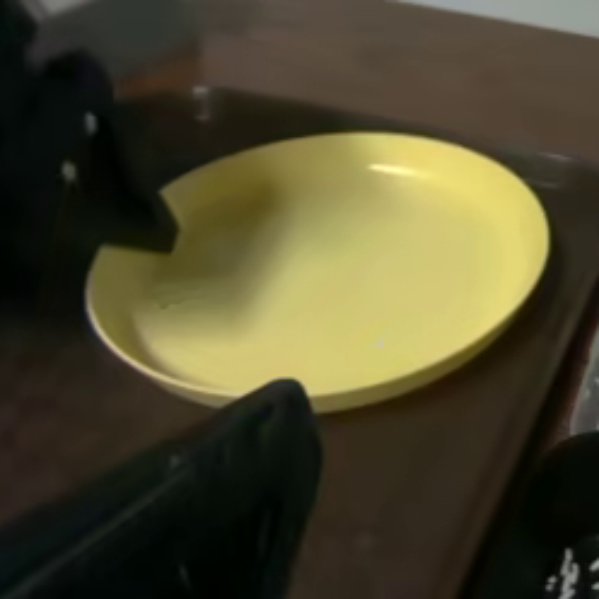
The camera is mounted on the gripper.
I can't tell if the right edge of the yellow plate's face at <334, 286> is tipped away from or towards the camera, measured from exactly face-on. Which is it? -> Towards
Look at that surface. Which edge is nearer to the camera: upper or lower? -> Lower
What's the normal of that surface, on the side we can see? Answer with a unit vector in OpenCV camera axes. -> (-0.14, -0.75, -0.65)
